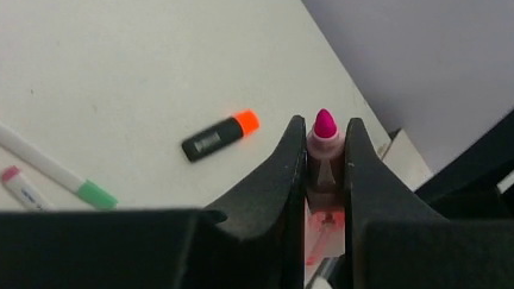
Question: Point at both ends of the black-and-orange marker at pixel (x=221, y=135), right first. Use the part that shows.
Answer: (x=256, y=117) and (x=184, y=153)

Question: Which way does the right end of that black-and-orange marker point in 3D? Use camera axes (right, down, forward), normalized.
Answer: [0.59, -0.35, 0.73]

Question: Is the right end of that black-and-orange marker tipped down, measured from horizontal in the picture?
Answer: No.

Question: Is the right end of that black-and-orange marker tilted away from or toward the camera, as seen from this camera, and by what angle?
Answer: Away by 44 degrees.

